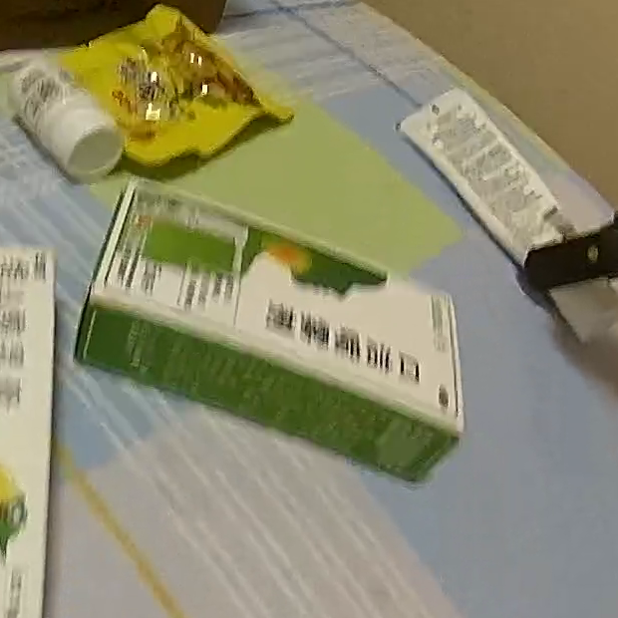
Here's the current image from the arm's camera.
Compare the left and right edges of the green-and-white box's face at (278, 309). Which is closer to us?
left
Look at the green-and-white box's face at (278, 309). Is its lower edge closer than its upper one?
yes
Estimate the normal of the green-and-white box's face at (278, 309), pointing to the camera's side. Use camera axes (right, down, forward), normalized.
(0.39, -0.64, -0.66)
